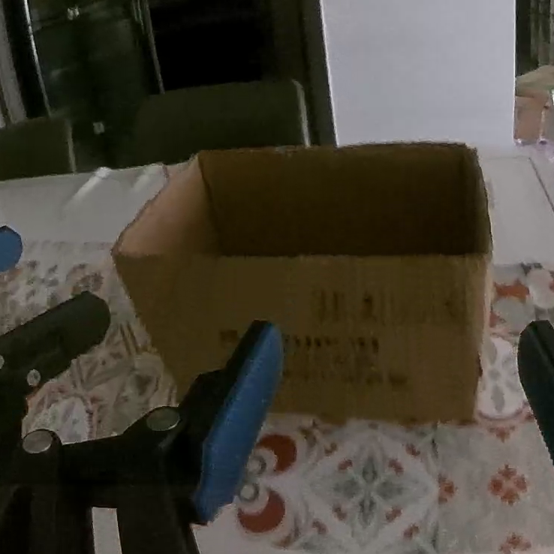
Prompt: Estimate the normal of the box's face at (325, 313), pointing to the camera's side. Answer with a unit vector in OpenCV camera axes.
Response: x=-0.29, y=0.65, z=-0.71

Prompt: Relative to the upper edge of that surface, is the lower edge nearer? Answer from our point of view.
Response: No.

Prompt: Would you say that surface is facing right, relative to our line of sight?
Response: No.

